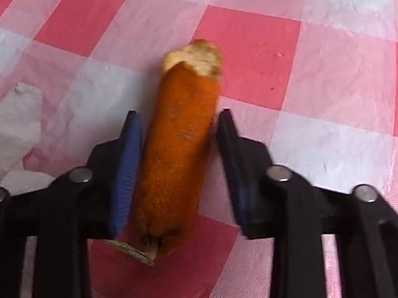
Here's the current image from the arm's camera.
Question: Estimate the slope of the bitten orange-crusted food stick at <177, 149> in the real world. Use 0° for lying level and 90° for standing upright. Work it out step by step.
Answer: Ends: lower <158, 257>; upper <195, 39>
Axis, upper to lower (right, down, forward): (-0.13, 0.95, -0.28)
Up: (-0.16, -0.26, -0.95)
Result: 2 deg.

